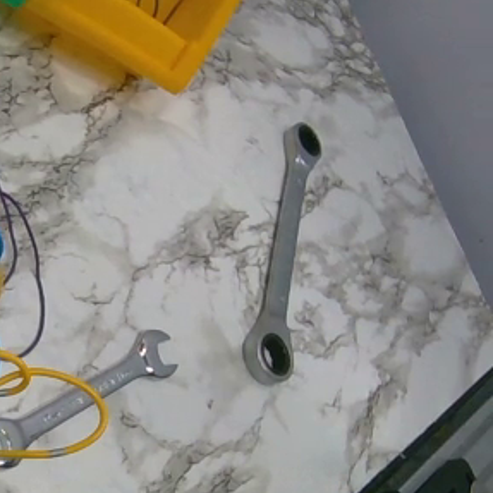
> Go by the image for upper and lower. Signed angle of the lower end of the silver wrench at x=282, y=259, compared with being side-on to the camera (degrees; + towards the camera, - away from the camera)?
44
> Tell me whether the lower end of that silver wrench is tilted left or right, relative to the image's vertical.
left
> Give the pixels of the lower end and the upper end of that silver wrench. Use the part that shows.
x=260, y=383 and x=304, y=124
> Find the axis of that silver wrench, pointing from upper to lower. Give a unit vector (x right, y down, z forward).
(-0.11, 0.71, -0.69)
